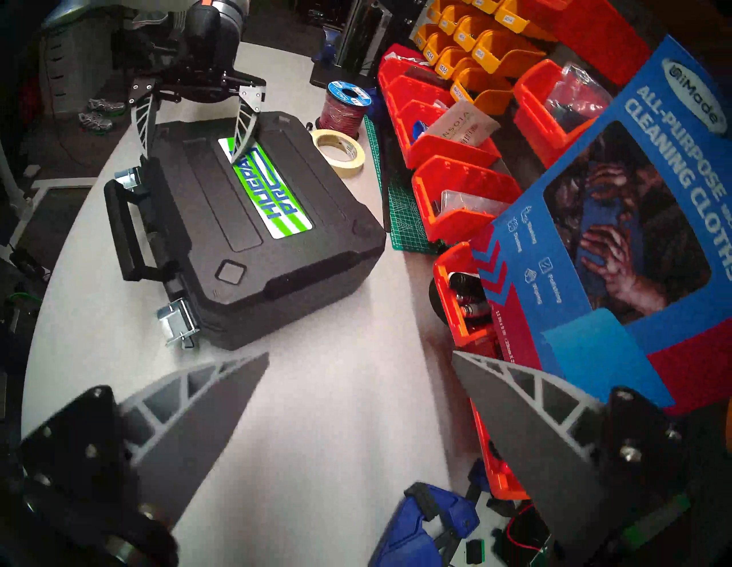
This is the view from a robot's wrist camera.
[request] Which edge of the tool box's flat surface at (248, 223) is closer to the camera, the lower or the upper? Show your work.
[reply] Normal (right, down, forward): [0.36, -0.48, -0.80]
Result: the lower edge
